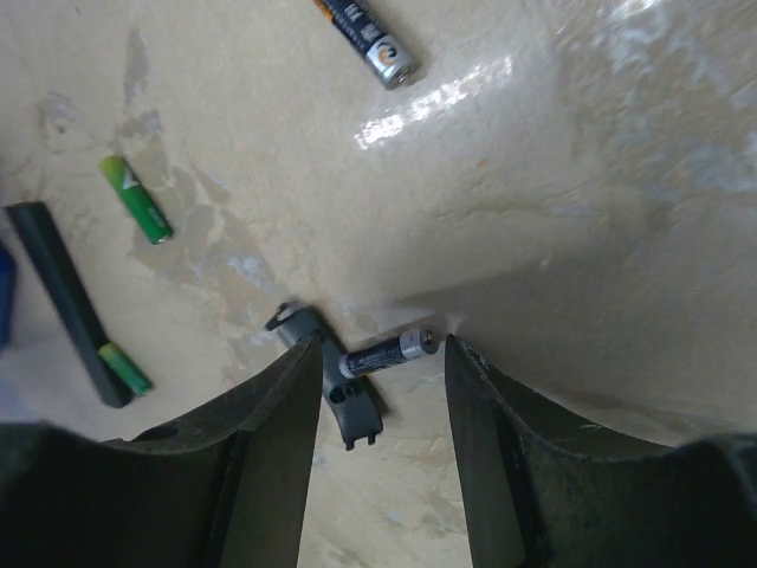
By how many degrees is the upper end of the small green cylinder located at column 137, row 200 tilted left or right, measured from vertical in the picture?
35° left
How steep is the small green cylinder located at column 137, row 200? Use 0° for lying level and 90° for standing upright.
1°
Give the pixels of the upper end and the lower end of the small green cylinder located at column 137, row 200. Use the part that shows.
column 107, row 157 and column 165, row 240
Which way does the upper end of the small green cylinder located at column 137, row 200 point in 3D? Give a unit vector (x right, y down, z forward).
(-0.55, -0.83, -0.07)
